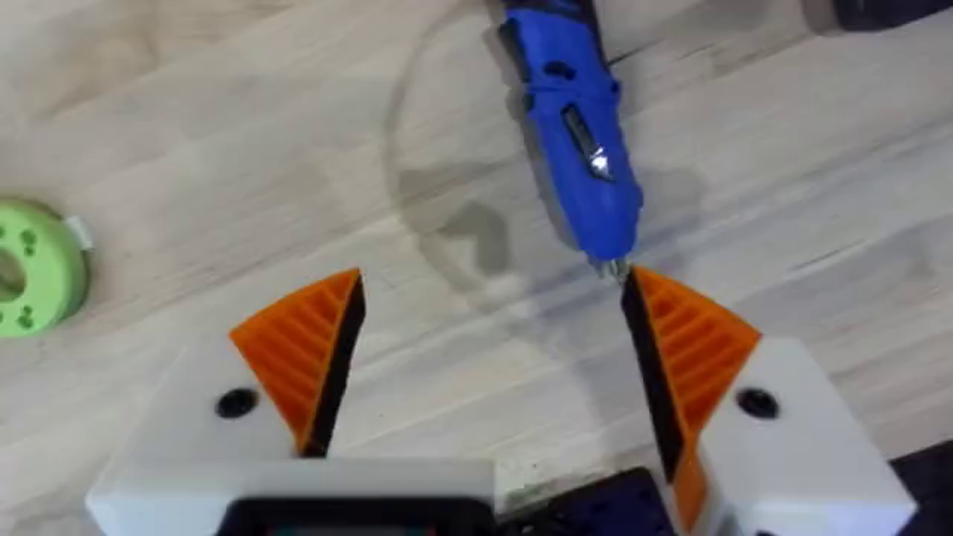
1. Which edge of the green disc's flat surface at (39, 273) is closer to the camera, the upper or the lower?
the upper edge
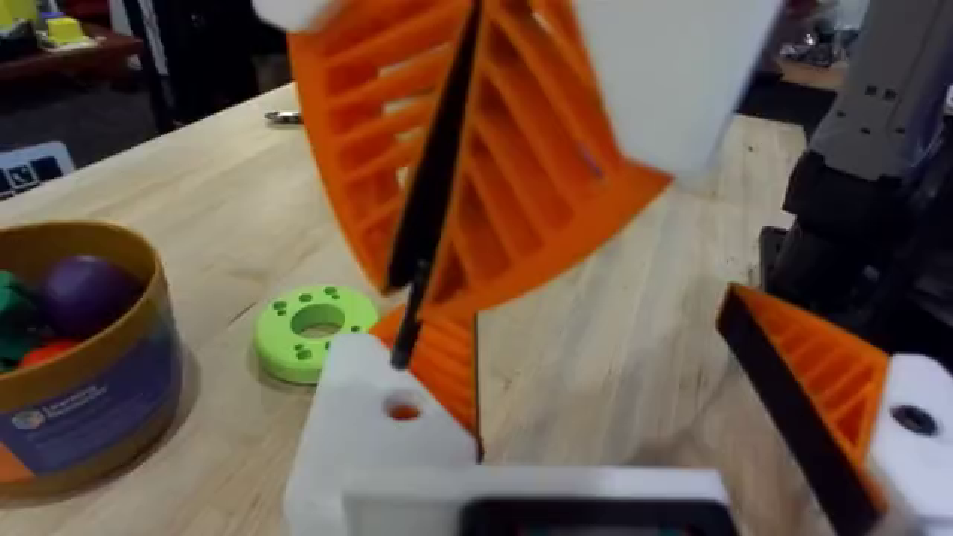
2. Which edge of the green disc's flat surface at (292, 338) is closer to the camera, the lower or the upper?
the lower edge
